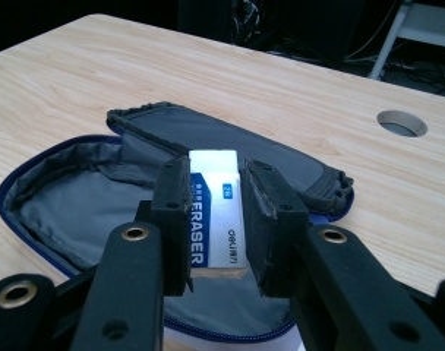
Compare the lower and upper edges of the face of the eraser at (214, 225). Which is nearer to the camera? lower
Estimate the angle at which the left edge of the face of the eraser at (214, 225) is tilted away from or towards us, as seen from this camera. 4 deg towards
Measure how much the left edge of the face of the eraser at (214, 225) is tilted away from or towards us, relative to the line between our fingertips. 1 deg away
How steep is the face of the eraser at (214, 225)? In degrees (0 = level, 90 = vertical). 17 deg
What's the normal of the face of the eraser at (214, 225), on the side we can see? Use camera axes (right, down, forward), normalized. [0.08, -0.46, -0.88]
